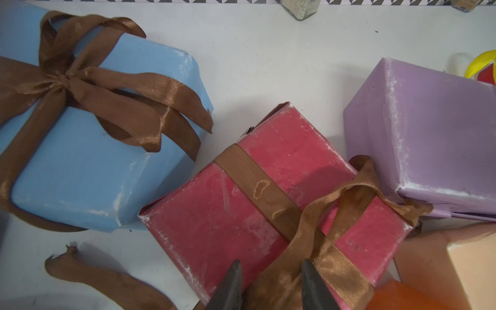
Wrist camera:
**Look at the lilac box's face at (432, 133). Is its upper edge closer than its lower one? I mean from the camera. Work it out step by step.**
Normal (right, down, forward): x=0.10, y=-0.32, z=-0.94
Result: No

